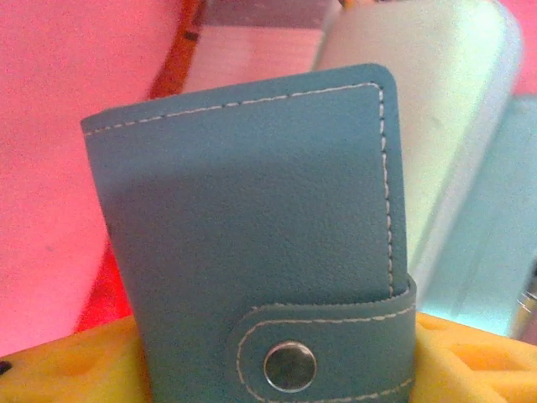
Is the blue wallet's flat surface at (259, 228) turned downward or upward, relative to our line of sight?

Down

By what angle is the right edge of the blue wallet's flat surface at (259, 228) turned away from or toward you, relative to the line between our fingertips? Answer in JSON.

{"direction": "toward", "degrees": 2}

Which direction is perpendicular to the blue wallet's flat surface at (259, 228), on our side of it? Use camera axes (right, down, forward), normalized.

x=-0.05, y=0.14, z=-0.99

